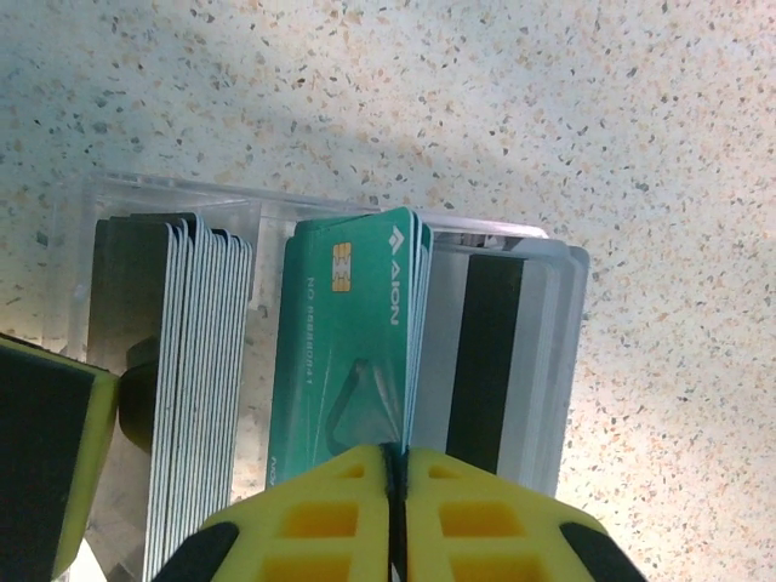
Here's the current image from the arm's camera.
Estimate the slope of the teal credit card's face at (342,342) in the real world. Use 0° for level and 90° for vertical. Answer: 73 degrees
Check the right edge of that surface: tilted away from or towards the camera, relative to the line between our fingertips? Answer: towards
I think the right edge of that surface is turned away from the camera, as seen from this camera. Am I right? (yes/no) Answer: no
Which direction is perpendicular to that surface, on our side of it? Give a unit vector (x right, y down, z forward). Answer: [-0.81, -0.01, -0.59]
